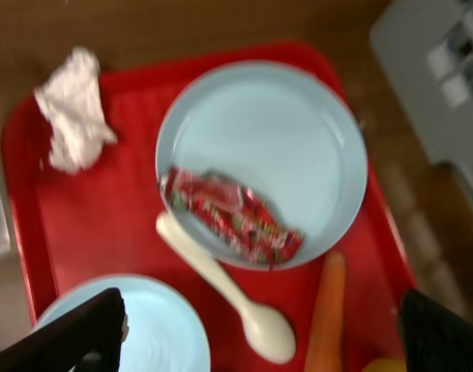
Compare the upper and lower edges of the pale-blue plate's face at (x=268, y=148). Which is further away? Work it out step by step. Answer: Normal (right, down, forward): [0.06, -0.21, -0.98]
Result: Upper
